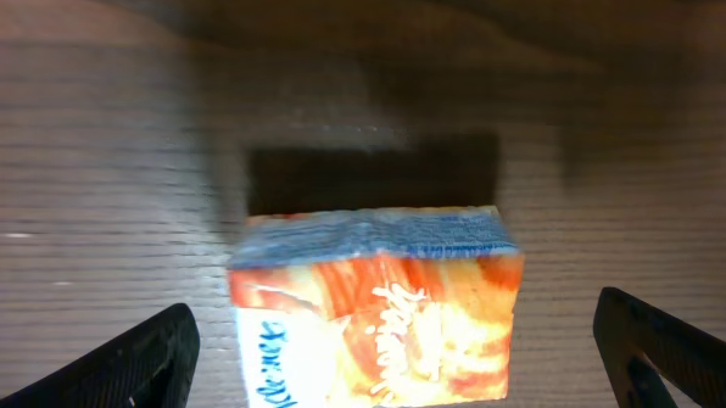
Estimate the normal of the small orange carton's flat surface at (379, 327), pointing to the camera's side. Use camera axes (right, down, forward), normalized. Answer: (0.03, 0.32, -0.95)
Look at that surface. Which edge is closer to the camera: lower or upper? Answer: The upper edge.
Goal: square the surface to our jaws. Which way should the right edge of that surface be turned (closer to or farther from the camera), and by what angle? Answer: Turn it 5° closer to the camera.
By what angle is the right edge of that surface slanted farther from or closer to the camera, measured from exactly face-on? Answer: 5° farther from the camera.
